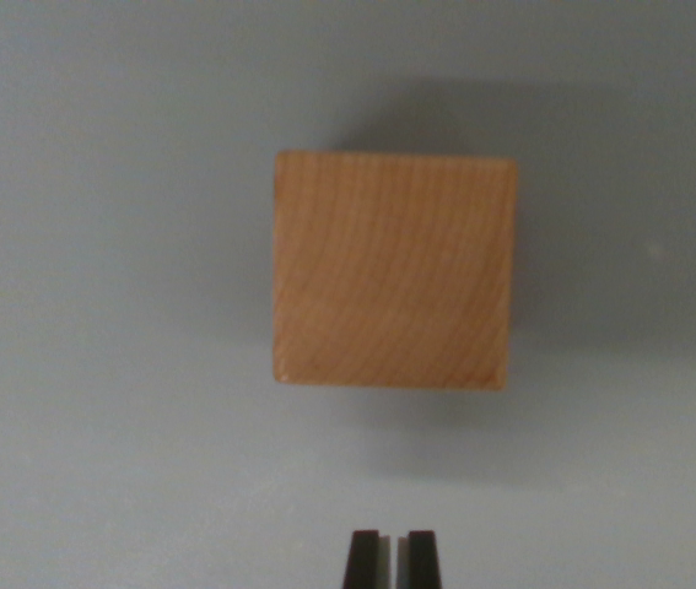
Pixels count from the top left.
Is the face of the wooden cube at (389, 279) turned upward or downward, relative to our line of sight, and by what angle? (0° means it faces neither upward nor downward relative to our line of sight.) down by 4°
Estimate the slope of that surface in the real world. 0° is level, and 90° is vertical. 0°
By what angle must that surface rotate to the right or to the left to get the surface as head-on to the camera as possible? turn it right by 1°
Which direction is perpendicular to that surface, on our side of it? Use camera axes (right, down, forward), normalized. (-0.08, 0.10, -0.99)
